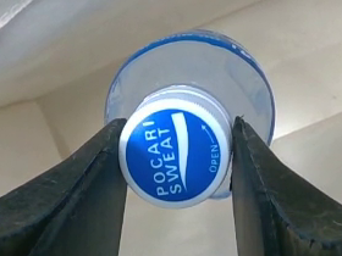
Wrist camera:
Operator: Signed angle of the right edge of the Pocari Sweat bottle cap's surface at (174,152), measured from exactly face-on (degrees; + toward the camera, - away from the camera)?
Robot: 4
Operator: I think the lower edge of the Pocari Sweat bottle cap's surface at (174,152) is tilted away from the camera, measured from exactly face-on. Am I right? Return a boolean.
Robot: True
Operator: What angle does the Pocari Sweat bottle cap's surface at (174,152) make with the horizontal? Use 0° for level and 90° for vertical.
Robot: 7 deg
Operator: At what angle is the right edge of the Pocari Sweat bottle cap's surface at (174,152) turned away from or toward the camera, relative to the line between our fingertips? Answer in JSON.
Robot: {"direction": "toward", "degrees": 1}
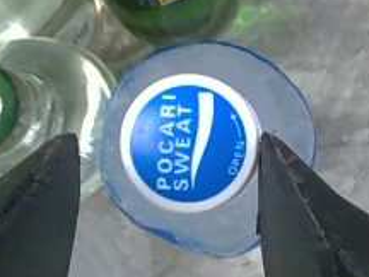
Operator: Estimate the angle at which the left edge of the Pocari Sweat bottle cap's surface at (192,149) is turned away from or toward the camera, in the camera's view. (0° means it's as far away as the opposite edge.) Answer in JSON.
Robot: {"direction": "away", "degrees": 5}
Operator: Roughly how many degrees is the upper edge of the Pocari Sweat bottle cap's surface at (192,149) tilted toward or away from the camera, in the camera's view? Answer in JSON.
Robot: {"direction": "toward", "degrees": 2}
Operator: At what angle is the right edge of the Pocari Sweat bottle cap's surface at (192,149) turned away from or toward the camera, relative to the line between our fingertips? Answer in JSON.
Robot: {"direction": "toward", "degrees": 4}
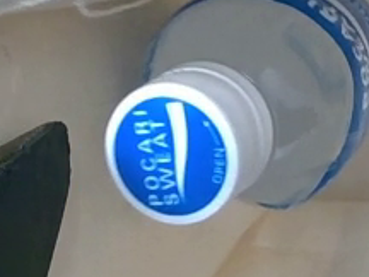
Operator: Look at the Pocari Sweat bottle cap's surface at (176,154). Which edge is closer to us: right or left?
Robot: Right
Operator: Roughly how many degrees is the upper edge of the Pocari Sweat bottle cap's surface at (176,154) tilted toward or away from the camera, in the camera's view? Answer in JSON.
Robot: {"direction": "toward", "degrees": 18}
